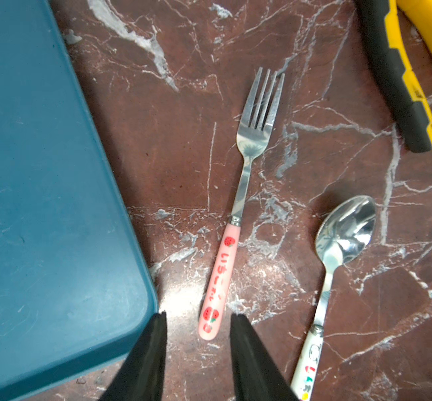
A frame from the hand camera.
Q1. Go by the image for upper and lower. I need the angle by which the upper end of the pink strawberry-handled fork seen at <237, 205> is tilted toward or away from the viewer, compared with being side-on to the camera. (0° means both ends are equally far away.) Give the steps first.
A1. Ends: upper <270, 68>; lower <205, 340>
Axis, lower to upper (right, down, forward): x=0.25, y=-0.97, z=0.03
Result: Away by 3°

